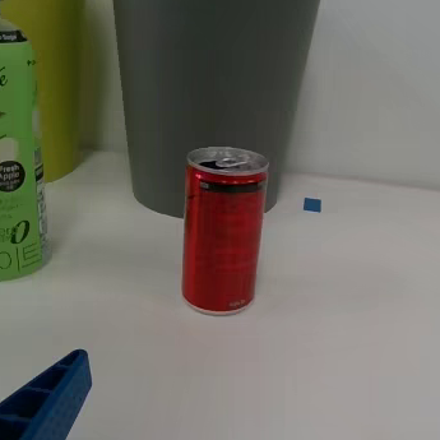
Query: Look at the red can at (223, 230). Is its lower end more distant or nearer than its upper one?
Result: more distant
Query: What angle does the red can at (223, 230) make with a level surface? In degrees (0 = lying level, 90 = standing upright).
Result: 89°
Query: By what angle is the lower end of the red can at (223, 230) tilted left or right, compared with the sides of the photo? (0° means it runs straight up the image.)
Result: 4° left
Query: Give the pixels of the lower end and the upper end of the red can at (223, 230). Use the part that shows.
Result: (218, 314) and (229, 147)
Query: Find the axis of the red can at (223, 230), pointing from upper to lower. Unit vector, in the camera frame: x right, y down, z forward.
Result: x=-0.05, y=0.92, z=0.39
